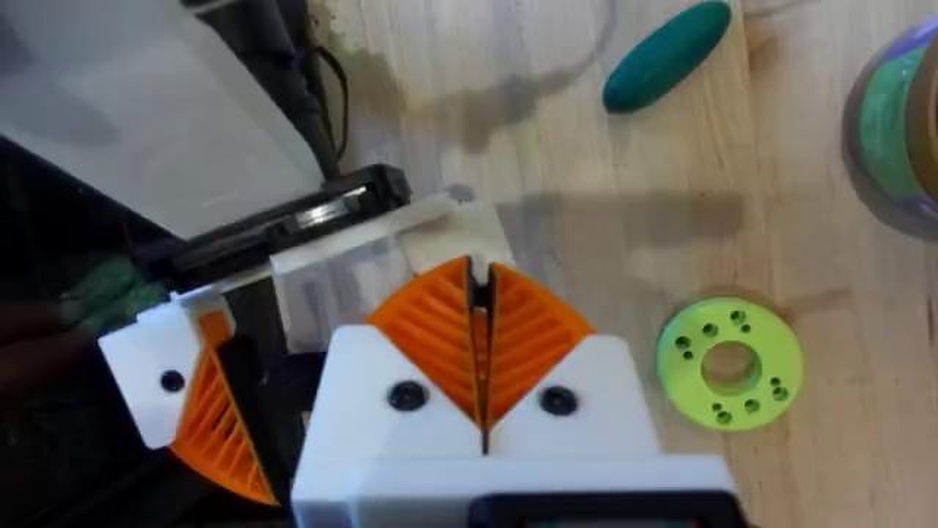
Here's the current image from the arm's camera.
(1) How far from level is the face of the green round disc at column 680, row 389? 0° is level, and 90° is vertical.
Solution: 1°.
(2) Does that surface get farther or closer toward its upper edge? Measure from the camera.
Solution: Closer.
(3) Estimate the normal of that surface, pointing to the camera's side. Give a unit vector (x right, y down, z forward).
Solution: x=-0.18, y=0.13, z=-0.98
